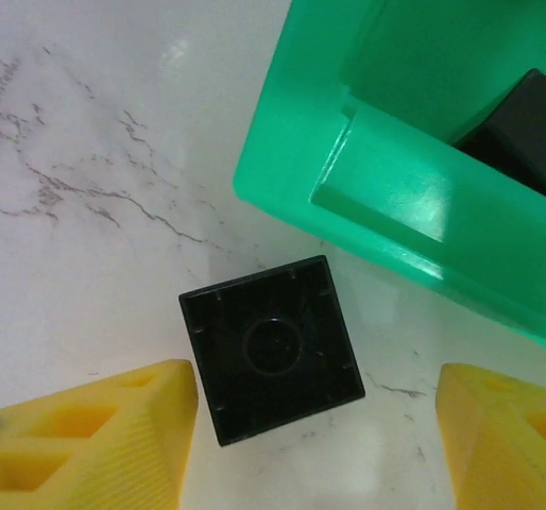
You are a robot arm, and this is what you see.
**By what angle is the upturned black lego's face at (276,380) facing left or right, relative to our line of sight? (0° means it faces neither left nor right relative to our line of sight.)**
right by 2 degrees

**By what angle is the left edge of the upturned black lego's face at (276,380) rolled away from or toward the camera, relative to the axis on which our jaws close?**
toward by 8 degrees

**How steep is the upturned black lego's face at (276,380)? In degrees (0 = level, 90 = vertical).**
5 degrees

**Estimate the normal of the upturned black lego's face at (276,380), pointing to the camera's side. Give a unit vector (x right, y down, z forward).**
x=0.03, y=-0.17, z=-0.99

